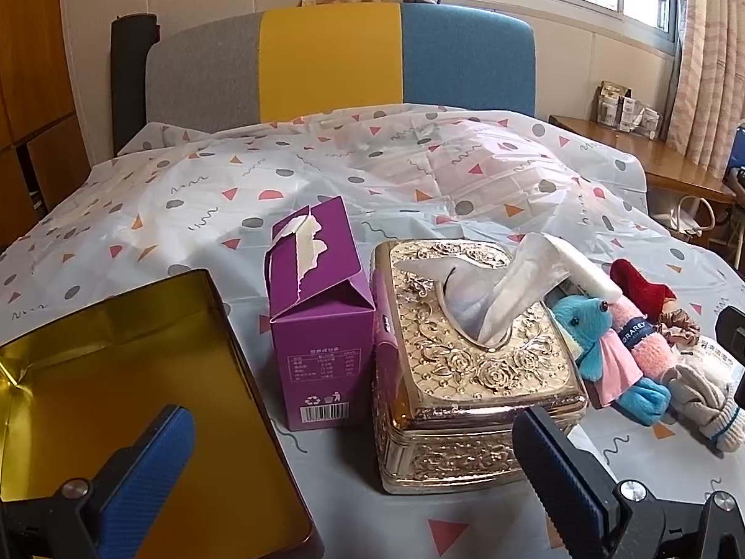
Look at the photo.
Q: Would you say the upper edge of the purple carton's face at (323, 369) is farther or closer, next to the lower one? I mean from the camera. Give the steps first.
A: Normal (right, down, forward): x=0.23, y=0.58, z=-0.78
Result: Closer.
